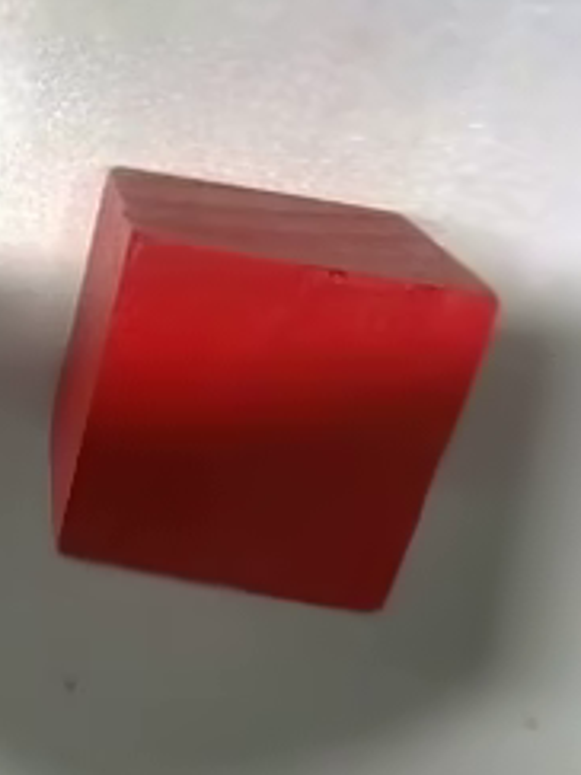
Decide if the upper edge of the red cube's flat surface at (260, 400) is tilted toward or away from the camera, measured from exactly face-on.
Toward
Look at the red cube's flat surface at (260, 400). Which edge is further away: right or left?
Right
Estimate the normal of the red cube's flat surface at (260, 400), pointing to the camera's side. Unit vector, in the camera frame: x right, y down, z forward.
[0.17, 0.34, -0.92]
